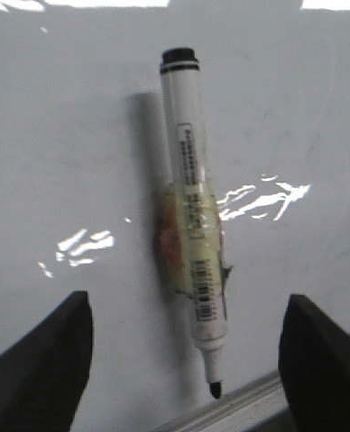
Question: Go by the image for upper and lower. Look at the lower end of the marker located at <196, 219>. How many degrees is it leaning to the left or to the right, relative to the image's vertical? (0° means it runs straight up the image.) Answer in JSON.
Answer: {"direction": "right", "degrees": 6}

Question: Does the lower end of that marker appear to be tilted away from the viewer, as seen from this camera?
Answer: Yes

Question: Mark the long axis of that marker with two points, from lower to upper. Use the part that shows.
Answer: <216, 398> and <177, 48>

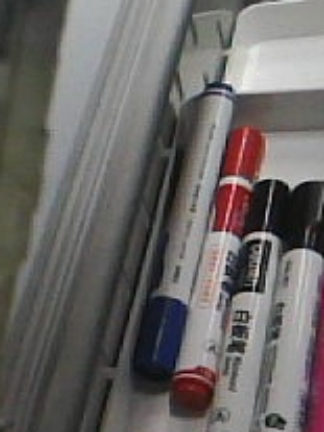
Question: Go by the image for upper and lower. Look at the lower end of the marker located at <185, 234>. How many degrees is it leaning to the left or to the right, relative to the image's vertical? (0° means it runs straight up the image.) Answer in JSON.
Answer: {"direction": "left", "degrees": 13}

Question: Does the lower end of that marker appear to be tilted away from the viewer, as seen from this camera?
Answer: No

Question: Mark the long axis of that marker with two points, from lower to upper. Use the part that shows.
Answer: <151, 379> and <220, 82>

